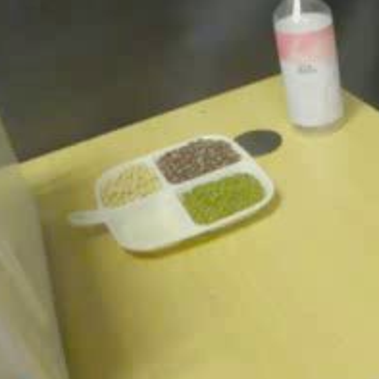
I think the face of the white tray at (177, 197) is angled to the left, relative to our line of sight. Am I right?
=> yes
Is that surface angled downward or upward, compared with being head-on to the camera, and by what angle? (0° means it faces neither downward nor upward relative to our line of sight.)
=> 49° up
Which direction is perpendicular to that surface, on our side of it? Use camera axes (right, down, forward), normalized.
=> x=-0.22, y=-0.75, z=-0.63
